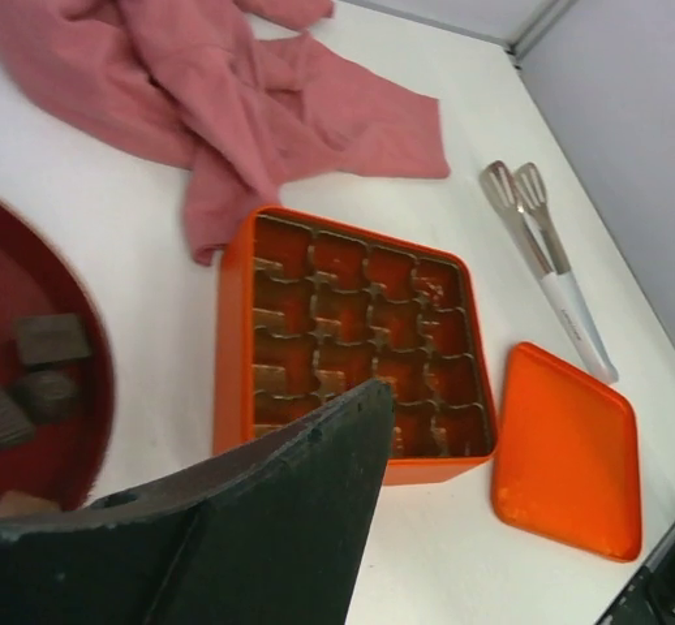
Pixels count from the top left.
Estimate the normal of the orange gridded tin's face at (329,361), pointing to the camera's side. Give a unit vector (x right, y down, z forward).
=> [0.39, -0.44, -0.81]
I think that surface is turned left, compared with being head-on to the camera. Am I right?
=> no
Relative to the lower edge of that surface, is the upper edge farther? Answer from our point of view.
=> yes
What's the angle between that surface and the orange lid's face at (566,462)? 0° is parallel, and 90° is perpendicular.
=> 2 degrees
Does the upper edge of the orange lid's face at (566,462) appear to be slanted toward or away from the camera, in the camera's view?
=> away from the camera
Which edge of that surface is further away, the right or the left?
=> the right edge
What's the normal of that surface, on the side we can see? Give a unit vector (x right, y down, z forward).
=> [0.43, -0.43, -0.80]
